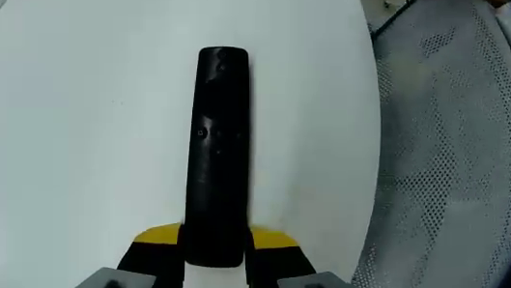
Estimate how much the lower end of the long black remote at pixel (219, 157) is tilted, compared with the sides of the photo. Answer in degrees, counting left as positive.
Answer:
2
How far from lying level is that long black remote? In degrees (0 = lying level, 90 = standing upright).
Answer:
3 deg
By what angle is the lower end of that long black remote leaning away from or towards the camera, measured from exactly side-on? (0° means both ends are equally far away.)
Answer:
towards by 6 deg
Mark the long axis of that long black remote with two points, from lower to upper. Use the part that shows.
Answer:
(216, 267) and (222, 47)
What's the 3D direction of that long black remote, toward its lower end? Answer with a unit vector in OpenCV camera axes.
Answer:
(0.00, 0.99, -0.14)
